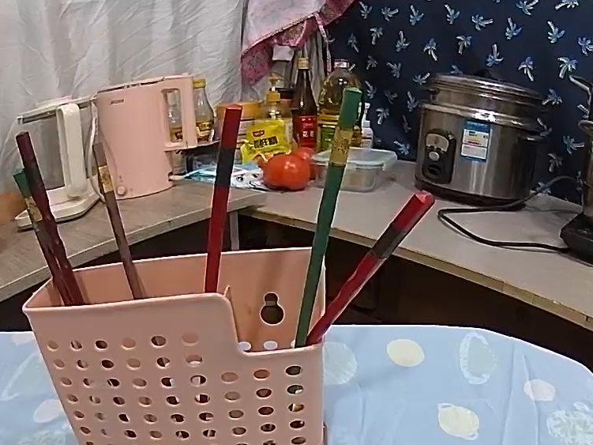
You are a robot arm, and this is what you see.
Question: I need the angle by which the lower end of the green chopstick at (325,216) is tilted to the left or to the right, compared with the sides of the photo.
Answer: To the left by 12 degrees

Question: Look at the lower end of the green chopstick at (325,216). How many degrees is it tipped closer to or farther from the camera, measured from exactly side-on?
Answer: Farther from the camera by 18 degrees

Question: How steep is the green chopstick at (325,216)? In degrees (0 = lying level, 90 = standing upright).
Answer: 79 degrees

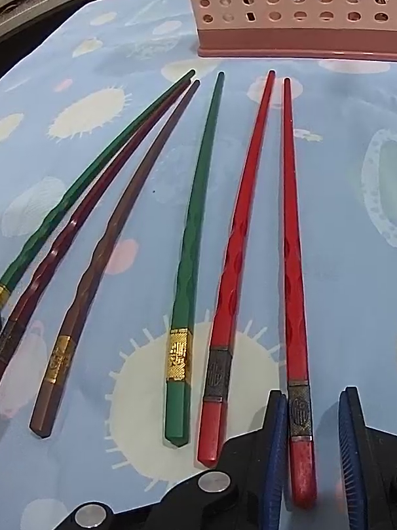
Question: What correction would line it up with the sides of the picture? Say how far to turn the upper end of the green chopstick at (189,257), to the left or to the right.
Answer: Turn it to the left by 7 degrees

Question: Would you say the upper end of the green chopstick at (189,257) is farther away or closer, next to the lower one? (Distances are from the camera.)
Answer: Farther away

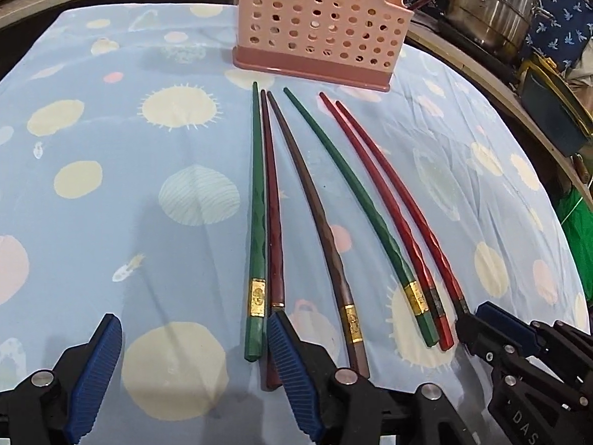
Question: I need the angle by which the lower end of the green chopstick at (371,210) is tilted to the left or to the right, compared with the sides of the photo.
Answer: To the right by 30 degrees

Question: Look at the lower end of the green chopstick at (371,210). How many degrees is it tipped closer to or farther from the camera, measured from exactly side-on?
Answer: Closer to the camera by 29 degrees

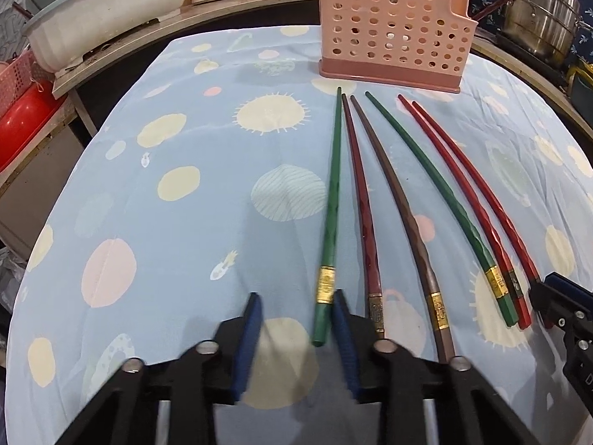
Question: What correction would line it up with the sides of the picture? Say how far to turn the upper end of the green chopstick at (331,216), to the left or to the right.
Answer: Turn it to the left by 5 degrees

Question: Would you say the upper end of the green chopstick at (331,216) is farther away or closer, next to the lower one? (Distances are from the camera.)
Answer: Farther away

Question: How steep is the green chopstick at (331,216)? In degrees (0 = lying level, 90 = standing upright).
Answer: 1 degree

